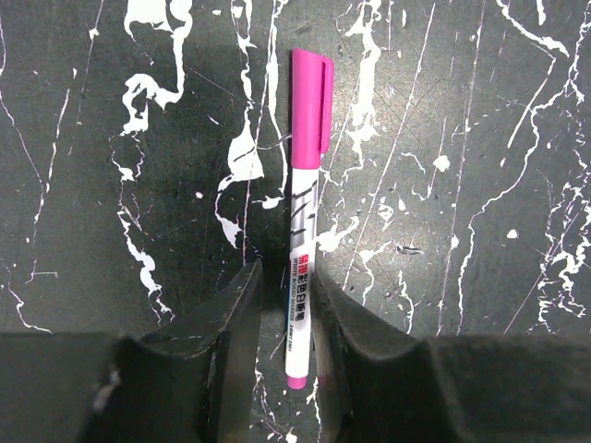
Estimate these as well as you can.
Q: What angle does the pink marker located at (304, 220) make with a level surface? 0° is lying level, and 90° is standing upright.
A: 1°.
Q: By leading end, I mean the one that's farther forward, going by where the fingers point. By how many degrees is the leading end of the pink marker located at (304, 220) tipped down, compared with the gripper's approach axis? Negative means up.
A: -56
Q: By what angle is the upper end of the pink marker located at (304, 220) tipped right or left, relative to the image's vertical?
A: Right by 3°.
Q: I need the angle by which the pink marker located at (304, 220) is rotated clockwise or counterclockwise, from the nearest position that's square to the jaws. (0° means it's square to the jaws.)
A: Clockwise by 3°.
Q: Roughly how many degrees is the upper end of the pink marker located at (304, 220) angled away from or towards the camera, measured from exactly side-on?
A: Towards by 19°.
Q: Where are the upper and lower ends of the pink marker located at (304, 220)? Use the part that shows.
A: (314, 49) and (294, 388)
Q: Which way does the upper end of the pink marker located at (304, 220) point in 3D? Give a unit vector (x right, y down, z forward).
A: (0.05, -0.96, -0.27)
